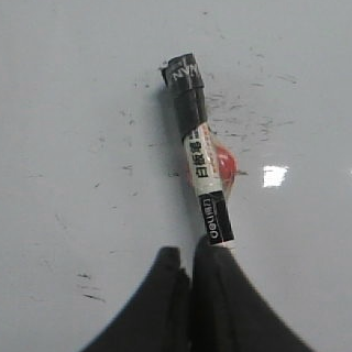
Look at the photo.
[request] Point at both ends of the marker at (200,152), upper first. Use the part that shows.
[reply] (177,56) and (224,248)
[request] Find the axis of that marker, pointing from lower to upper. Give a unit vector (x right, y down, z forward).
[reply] x=-0.23, y=-0.97, z=0.08
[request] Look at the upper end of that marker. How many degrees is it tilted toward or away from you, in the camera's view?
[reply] Away by 7 degrees
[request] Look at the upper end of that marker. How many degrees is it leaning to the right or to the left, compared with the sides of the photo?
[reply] Left by 14 degrees
